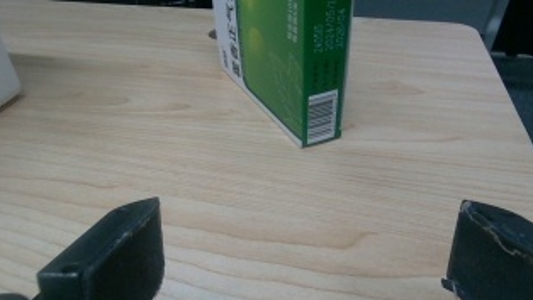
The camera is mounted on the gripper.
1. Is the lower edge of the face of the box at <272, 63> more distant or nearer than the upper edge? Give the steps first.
Normal (right, down, forward): x=-0.90, y=0.28, z=-0.34
Result: More distant.
